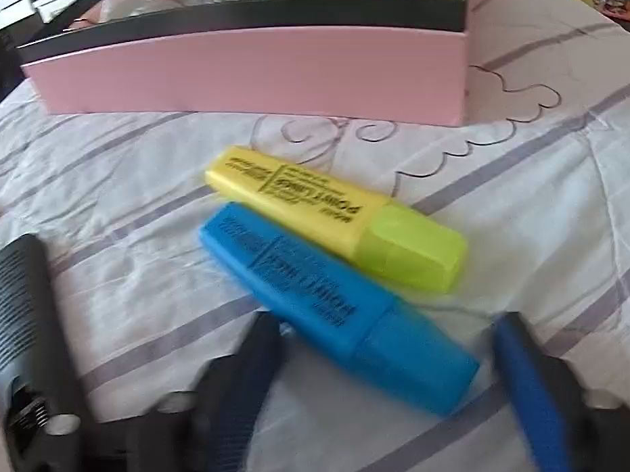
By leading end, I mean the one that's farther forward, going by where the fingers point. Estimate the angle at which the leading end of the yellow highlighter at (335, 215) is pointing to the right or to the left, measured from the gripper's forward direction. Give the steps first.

Ends: left (212, 156); right (459, 273)
Axis, right to left (right, down, forward): (-0.77, -0.40, 0.50)
Fingers: (0.16, -0.30, 0.94)
Result: 61° left

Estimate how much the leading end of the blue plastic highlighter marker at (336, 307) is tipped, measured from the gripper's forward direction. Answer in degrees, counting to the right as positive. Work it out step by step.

Ends: left (214, 210); right (463, 396)
Axis, right to left (right, down, forward): (-0.68, -0.46, 0.57)
Fingers: (0.16, -0.30, 0.94)
Result: -54

